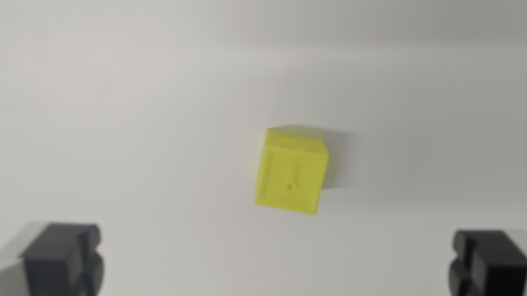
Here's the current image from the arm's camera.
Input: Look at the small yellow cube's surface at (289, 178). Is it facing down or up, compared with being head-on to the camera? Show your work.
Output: Normal (right, down, forward): (-0.03, 0.33, -0.95)
Result: down
